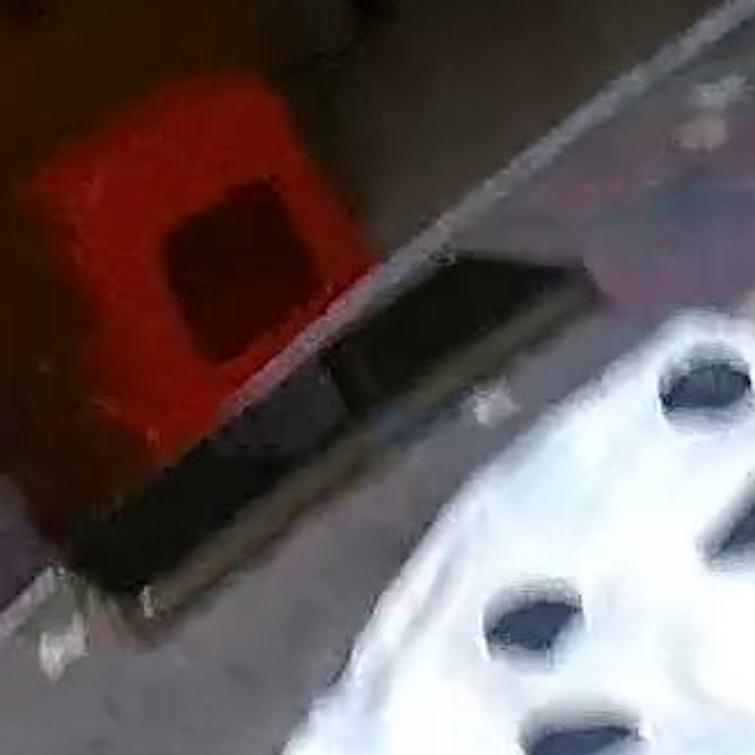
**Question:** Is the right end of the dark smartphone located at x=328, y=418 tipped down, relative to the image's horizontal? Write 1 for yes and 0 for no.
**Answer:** 0

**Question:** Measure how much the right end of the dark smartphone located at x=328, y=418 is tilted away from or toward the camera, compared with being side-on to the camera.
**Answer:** 18° away from the camera

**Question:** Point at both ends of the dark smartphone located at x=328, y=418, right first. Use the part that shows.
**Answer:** x=569, y=247 and x=98, y=603

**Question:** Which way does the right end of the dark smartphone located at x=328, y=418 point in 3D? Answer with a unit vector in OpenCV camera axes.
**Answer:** x=0.77, y=-0.55, z=0.34

